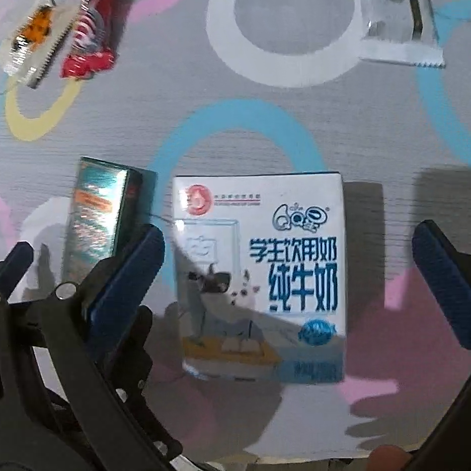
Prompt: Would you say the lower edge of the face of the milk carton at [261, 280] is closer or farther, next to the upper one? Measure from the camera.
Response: Farther

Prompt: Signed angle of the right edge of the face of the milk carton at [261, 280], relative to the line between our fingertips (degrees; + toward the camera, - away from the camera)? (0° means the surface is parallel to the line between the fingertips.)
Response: 2

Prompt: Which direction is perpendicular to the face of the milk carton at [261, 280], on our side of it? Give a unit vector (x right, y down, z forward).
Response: (-0.22, 0.09, -0.97)

